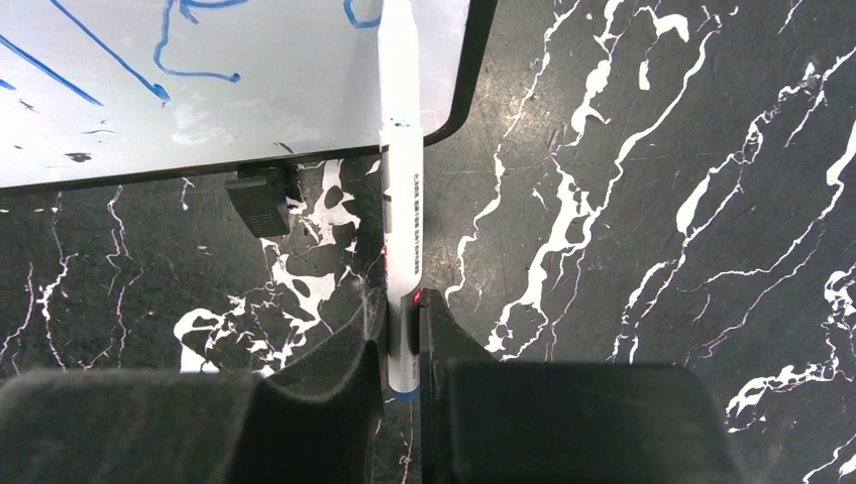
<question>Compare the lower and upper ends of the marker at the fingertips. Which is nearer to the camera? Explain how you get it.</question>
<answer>Ends: lower x=405, y=398; upper x=400, y=0
Axis, upper to lower (right, down, forward): x=-0.02, y=0.87, z=0.50
Result: upper</answer>
